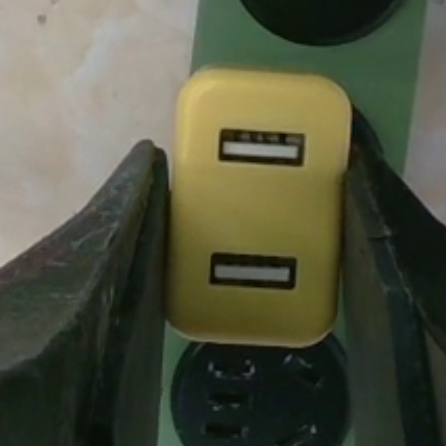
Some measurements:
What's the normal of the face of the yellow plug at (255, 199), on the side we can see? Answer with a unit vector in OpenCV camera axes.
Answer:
[-0.04, 0.20, -0.98]
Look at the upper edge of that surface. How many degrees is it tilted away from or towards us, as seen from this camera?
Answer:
10° towards us.
